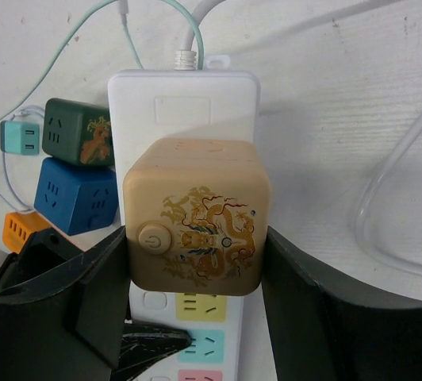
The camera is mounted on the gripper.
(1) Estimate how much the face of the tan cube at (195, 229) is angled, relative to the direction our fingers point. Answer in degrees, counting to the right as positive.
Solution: -4
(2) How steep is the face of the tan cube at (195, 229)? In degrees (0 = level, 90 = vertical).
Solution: 29 degrees
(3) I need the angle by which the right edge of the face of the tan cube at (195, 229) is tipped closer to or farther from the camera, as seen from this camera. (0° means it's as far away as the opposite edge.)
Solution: 5 degrees closer to the camera
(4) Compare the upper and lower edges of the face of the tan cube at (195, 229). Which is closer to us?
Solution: The upper edge
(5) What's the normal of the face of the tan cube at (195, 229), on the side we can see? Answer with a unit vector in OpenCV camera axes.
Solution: x=-0.03, y=0.32, z=-0.95
